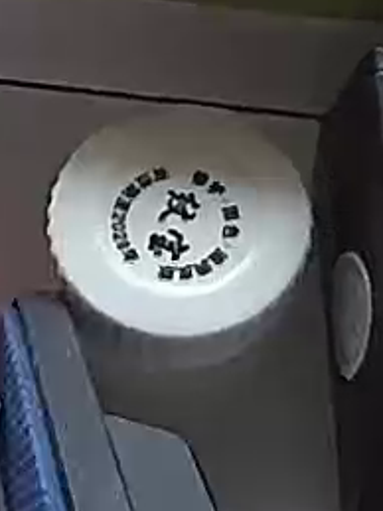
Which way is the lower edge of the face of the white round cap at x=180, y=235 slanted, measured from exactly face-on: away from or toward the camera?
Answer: Toward
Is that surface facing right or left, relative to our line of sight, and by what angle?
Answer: Right by 3°
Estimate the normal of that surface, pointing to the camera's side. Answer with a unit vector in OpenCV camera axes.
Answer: x=0.05, y=-0.46, z=-0.89
